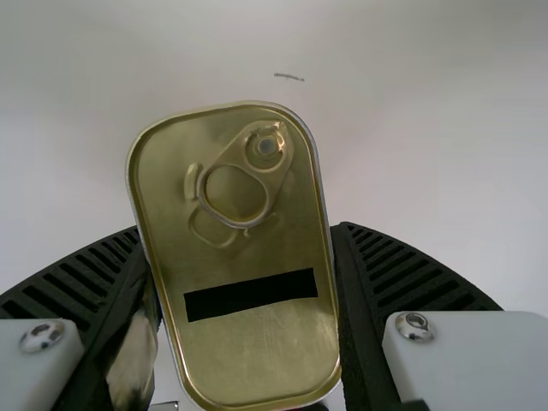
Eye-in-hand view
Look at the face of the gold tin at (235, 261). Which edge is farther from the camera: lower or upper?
Lower

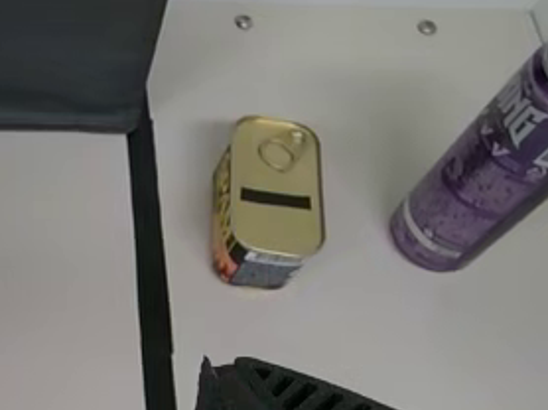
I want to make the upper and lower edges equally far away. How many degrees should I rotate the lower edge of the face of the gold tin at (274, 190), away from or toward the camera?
Turn it 35° away from the camera

